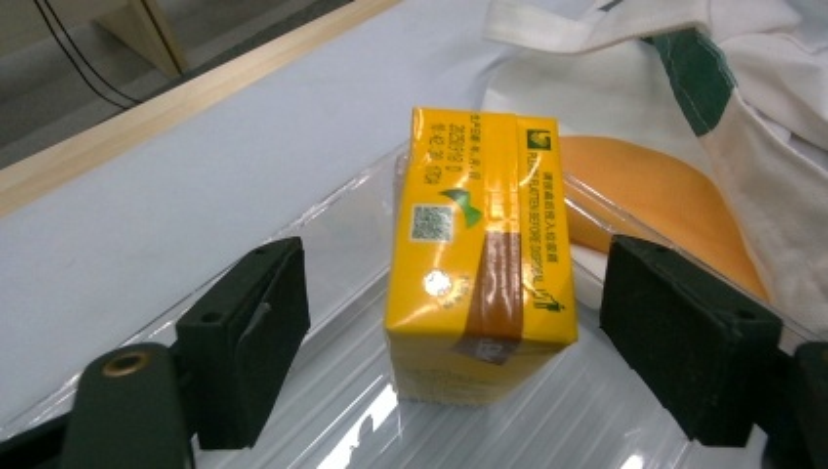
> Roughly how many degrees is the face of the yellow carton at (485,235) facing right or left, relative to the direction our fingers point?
1° right
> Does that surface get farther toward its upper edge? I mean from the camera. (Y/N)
Y
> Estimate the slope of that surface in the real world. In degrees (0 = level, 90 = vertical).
8°
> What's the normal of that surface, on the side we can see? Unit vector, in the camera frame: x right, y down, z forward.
x=0.01, y=-0.43, z=-0.90
